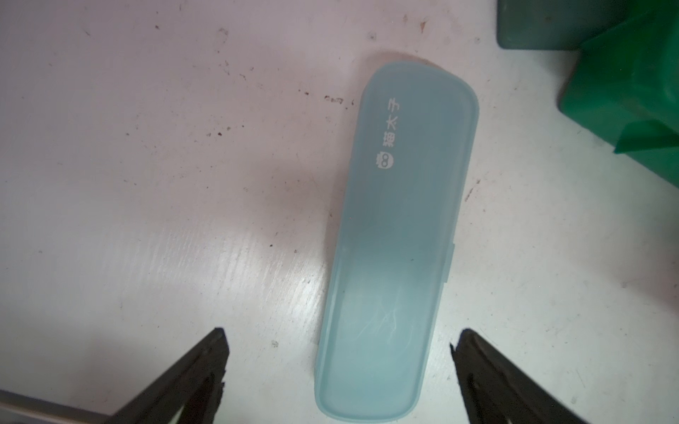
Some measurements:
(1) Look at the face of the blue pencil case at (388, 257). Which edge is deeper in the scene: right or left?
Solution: right
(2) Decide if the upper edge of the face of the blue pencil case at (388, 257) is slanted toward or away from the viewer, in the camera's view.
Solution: toward
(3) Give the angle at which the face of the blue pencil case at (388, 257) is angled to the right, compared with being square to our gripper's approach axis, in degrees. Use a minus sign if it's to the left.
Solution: 6
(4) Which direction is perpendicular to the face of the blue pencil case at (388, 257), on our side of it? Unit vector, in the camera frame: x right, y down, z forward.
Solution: [0.10, 0.14, -0.99]
